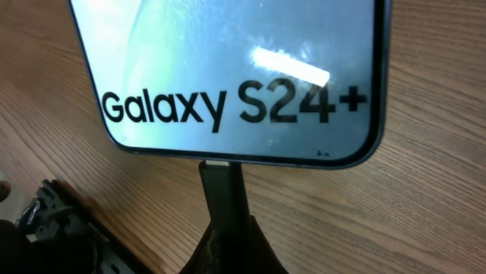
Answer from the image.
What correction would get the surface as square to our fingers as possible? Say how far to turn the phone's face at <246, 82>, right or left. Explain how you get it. Normal (right, down, forward): [-0.38, 0.30, -0.88]
Fingers: [0.00, -0.42, 0.91]
Result: turn it right by 23°
